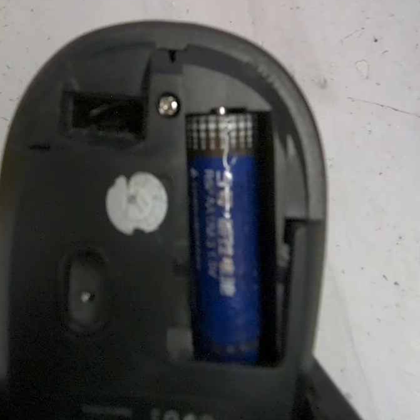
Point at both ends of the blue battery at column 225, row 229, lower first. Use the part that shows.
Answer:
column 229, row 362 and column 221, row 111
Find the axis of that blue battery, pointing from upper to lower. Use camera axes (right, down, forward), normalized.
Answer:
(0.02, 0.99, 0.11)
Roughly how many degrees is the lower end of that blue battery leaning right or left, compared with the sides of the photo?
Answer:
2 degrees right
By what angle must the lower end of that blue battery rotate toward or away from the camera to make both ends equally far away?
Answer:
Turn it 9 degrees toward the camera
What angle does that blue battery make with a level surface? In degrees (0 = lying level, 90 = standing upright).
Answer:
17 degrees
